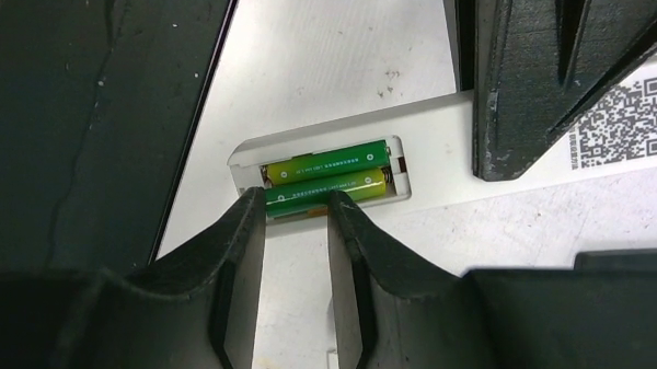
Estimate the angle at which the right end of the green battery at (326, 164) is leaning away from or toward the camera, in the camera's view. 10 degrees toward the camera
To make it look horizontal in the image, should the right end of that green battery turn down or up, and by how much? turn it 10 degrees down
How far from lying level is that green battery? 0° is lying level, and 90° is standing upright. 17 degrees
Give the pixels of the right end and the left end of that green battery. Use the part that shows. (388, 153) and (265, 175)
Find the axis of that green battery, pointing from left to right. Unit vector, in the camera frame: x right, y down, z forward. [0.97, -0.17, -0.17]
